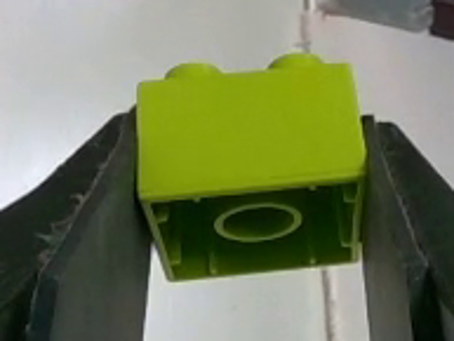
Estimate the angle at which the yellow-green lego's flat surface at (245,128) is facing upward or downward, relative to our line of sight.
29° up
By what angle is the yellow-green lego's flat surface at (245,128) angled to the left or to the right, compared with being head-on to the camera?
4° left
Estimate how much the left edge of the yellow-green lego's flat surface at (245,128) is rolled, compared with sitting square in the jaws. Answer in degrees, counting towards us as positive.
0
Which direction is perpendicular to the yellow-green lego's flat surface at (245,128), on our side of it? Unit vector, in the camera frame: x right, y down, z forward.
[-0.08, -0.45, -0.89]
